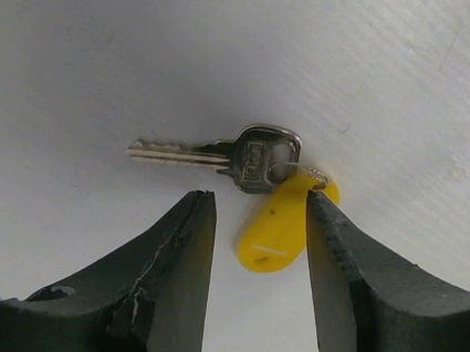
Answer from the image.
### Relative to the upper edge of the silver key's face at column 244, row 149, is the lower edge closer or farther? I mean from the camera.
farther

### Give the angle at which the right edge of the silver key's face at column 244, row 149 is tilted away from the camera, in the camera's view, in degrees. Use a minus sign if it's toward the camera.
-5

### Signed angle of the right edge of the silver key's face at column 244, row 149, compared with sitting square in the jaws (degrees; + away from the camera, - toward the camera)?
-2

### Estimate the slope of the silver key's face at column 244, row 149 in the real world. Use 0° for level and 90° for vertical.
8 degrees

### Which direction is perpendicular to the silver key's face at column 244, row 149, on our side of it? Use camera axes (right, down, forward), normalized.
(-0.10, 0.52, -0.85)

